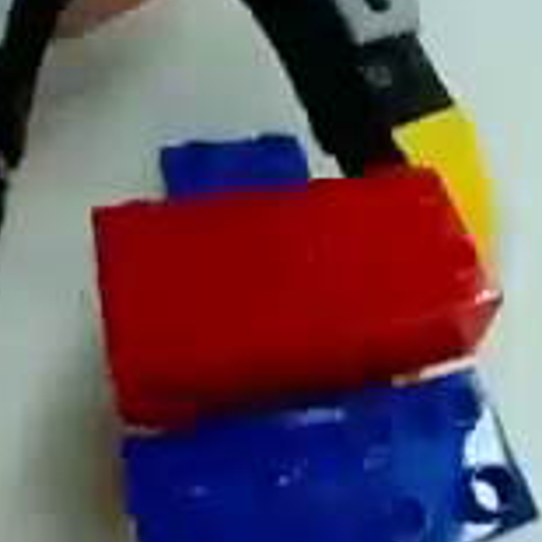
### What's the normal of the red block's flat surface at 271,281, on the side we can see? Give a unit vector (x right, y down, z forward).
x=0.07, y=-0.50, z=-0.86

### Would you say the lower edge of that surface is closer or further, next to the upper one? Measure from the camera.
Closer

